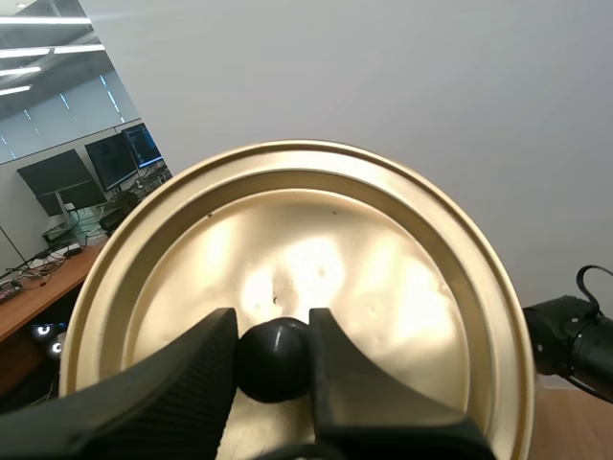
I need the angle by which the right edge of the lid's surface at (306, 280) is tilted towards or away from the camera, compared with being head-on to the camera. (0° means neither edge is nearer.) Towards the camera by 7 degrees.
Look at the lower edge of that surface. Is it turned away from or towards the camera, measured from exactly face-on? Towards the camera.
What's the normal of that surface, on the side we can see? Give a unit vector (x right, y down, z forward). x=-0.13, y=-0.30, z=-0.95
